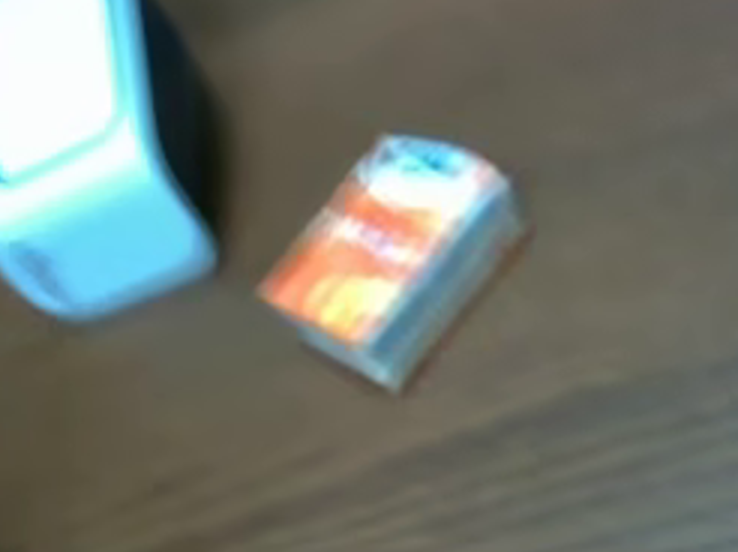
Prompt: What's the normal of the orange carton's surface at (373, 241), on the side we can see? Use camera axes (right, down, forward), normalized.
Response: x=-0.48, y=-0.52, z=-0.71

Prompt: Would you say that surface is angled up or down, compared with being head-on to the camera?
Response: up

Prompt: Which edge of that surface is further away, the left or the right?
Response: the left edge

